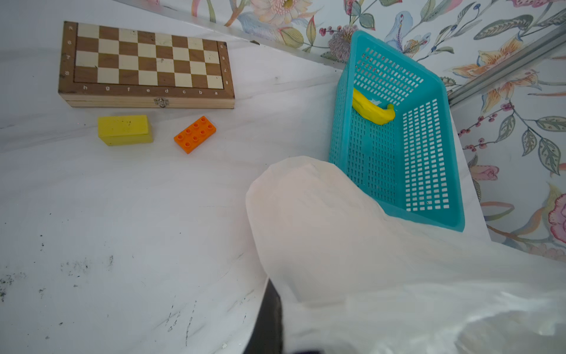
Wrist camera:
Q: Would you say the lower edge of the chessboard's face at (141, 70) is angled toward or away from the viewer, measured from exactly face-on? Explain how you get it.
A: Normal (right, down, forward): x=0.35, y=-0.28, z=-0.89
Result: Toward the viewer.
